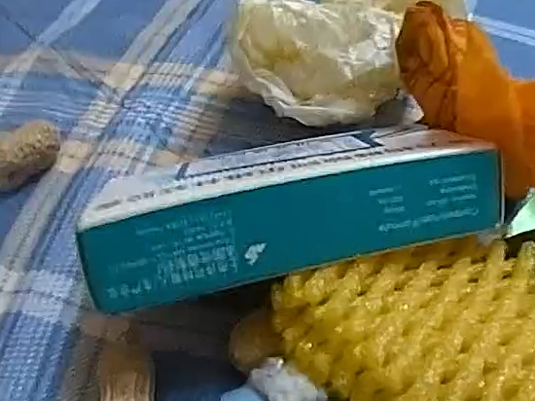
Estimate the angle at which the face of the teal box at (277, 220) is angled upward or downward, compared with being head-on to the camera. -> 12° down.
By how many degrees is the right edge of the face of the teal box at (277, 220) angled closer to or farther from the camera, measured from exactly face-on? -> 6° farther.
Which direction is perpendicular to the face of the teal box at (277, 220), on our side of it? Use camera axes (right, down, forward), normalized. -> [0.09, 0.17, -0.98]
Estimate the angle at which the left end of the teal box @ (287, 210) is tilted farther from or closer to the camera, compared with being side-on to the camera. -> 5° closer.
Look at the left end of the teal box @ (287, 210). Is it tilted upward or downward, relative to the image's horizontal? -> Down.
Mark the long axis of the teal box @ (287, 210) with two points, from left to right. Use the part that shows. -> (80, 260) and (501, 172)
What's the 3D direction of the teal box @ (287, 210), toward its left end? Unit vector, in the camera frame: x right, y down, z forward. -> [-0.98, 0.18, -0.05]
